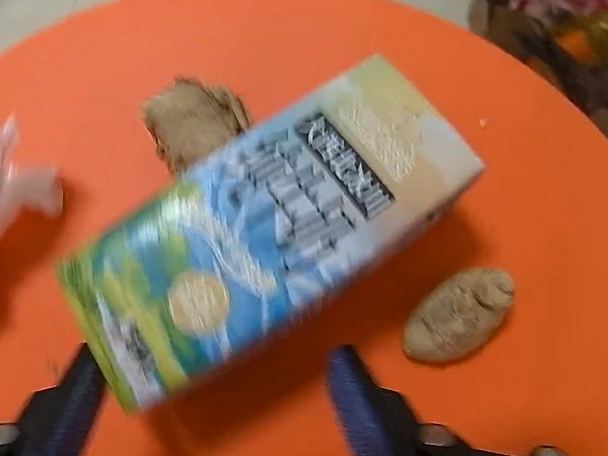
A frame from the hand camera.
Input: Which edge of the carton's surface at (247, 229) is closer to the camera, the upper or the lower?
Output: lower
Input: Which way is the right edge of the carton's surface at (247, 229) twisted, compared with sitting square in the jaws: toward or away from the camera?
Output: toward
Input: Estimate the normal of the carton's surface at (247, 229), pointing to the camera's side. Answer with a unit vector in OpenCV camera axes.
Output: x=-0.01, y=-0.29, z=-0.96
